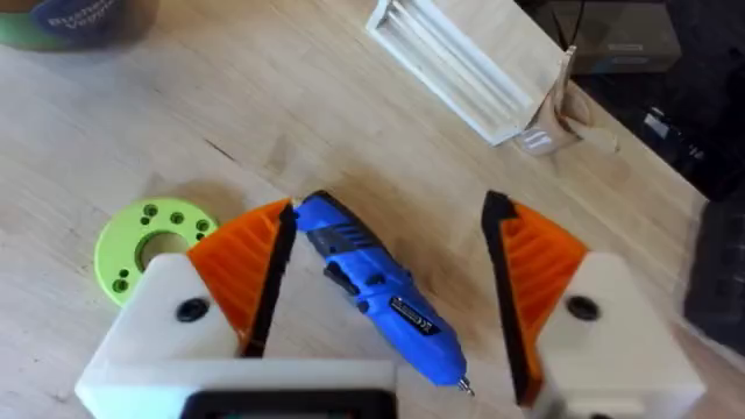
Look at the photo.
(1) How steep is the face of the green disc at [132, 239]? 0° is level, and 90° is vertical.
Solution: 1 degree
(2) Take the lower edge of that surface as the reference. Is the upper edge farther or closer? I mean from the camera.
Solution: farther
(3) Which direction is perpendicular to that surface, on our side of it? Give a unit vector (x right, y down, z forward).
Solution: [0.31, -0.23, -0.92]
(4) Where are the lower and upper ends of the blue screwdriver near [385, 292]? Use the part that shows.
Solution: [471, 396] and [306, 198]
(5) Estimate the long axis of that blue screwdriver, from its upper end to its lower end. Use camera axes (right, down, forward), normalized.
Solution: [0.64, 0.77, -0.04]
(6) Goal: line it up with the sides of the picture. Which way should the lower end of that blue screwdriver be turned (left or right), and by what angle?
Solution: turn it 40 degrees left
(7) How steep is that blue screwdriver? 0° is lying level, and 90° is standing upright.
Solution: 4 degrees
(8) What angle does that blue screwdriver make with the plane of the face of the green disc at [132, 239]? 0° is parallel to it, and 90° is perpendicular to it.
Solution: 4 degrees
